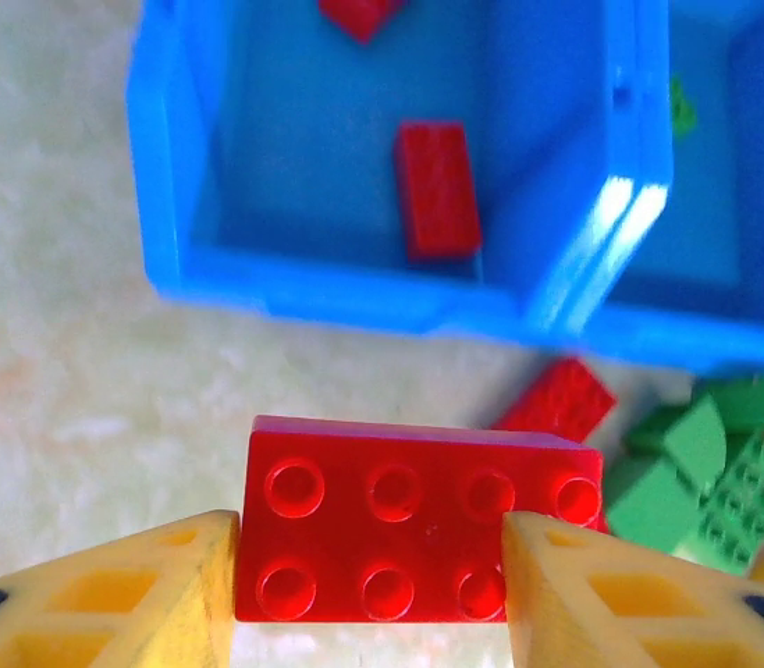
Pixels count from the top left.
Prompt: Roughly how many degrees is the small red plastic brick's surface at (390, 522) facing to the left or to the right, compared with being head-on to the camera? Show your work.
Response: Normal (right, down, forward): [0.17, -0.02, -0.99]
Result: to the right by 11°

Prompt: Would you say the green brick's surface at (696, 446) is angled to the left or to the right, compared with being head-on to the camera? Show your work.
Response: Normal (right, down, forward): [0.20, -0.19, -0.96]
Result: to the right

